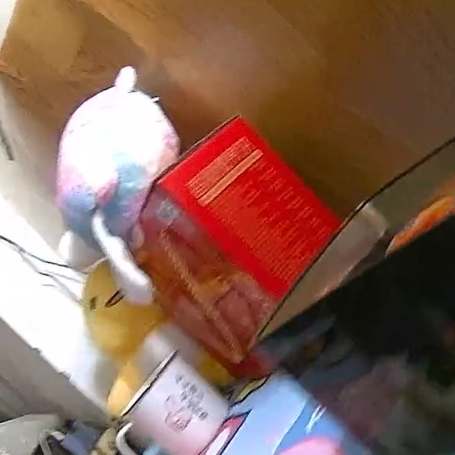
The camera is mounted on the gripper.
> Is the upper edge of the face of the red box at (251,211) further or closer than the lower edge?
Further
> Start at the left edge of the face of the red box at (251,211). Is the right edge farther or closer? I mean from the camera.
Farther
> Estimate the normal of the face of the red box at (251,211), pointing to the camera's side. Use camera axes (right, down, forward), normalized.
[0.33, -0.35, -0.88]
